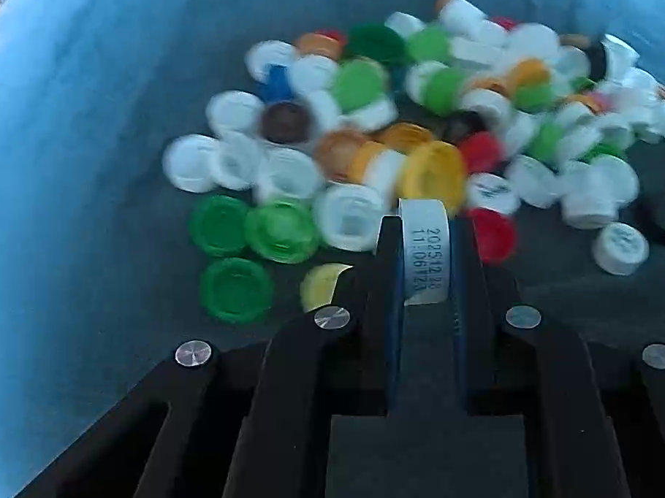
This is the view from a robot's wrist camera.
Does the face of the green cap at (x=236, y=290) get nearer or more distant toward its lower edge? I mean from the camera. nearer
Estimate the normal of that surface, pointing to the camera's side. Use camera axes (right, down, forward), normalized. x=0.06, y=-0.27, z=-0.96
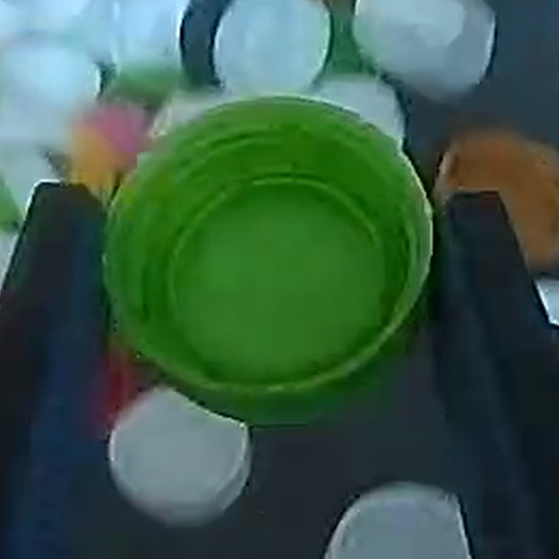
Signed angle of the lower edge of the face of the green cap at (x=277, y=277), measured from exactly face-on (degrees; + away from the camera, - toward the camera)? -3
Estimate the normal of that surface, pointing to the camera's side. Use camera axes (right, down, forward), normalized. x=-0.12, y=-0.05, z=-0.99
